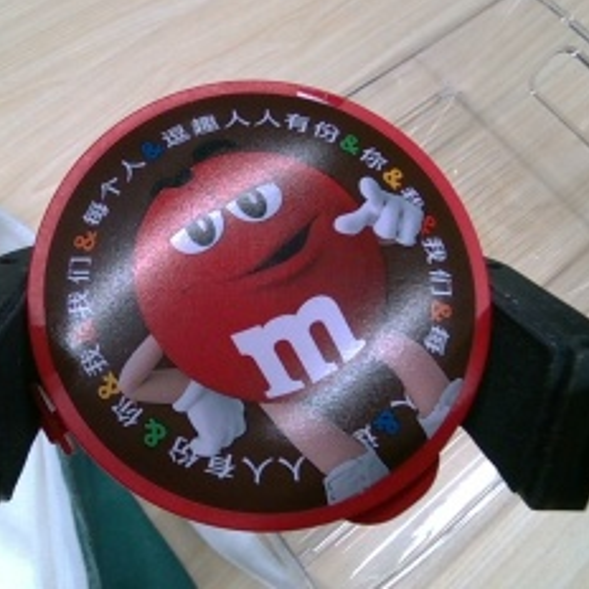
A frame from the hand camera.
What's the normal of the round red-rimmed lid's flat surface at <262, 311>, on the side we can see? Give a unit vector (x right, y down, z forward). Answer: x=0.17, y=-0.20, z=-0.97
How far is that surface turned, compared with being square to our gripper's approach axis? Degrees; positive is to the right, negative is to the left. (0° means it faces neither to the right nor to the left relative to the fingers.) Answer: 1
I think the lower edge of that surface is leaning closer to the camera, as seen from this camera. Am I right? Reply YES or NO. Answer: YES
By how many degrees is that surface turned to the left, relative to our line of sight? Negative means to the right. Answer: -6
